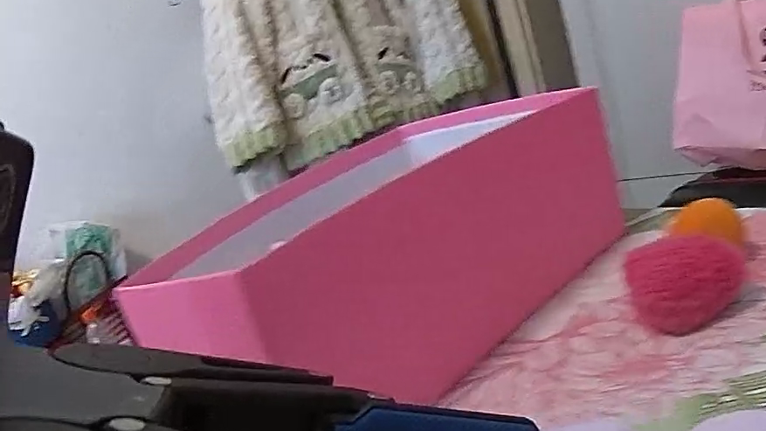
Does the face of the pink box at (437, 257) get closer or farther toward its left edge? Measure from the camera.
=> Closer.
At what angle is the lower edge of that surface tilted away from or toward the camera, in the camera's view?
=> Toward by 2 degrees.
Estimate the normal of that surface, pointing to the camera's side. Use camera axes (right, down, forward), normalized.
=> x=0.63, y=-0.07, z=-0.77
